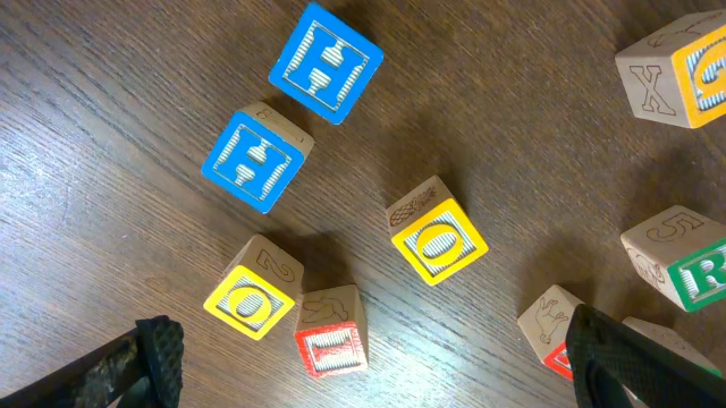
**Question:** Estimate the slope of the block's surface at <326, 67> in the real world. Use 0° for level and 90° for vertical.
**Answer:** 0 degrees.

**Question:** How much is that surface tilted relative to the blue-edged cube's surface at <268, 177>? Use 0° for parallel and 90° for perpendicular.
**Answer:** 1 degree.

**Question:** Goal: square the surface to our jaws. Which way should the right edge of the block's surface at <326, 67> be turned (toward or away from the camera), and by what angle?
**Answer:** 0 degrees.

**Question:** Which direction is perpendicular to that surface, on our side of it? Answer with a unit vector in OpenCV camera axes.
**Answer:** [0.00, 0.38, -0.93]

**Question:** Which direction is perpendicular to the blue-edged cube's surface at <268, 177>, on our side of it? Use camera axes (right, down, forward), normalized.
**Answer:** [0.01, 0.38, -0.93]

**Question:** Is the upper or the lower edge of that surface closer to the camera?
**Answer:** Upper.

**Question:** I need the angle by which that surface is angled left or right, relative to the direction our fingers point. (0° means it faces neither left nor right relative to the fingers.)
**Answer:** Right by 1 degree.

